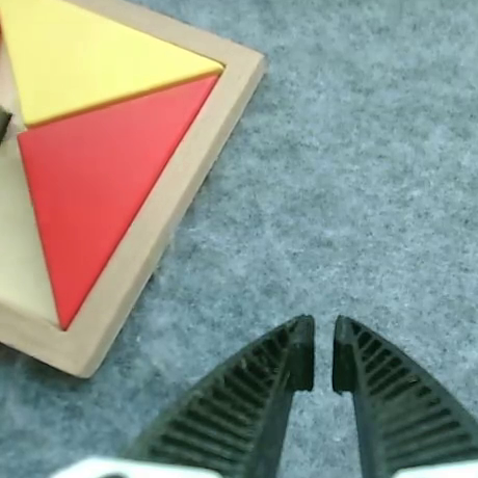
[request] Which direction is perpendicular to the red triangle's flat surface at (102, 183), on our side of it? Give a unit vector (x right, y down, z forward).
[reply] (-0.14, -0.30, -0.94)
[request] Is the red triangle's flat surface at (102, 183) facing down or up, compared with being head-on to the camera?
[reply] Up
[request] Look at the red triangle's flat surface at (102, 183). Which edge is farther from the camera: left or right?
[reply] Left
